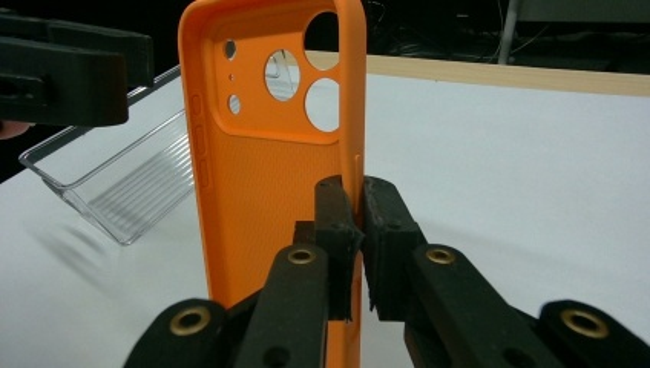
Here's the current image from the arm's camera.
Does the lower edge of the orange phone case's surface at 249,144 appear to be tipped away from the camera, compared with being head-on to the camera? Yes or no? yes
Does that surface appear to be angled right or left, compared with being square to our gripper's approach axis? left
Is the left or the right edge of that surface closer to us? the right edge
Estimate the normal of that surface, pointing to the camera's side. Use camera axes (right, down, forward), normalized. [-0.46, 0.25, -0.85]
